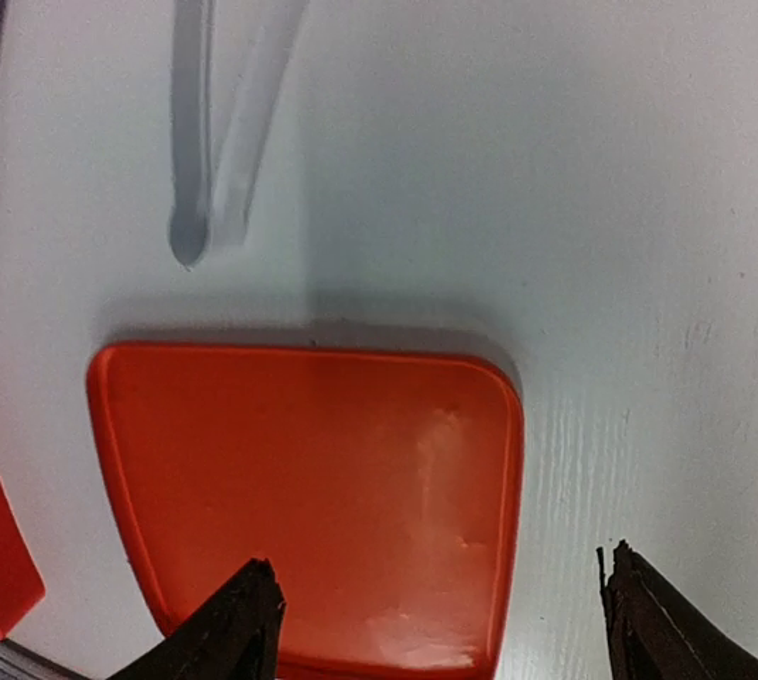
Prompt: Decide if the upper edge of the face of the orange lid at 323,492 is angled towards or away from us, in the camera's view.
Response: towards us

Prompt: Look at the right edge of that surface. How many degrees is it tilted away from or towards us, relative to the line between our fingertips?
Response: towards us by 4°

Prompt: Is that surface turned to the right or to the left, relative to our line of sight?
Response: to the left

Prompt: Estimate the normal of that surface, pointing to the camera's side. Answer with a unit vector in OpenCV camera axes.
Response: [-0.19, 0.24, -0.95]

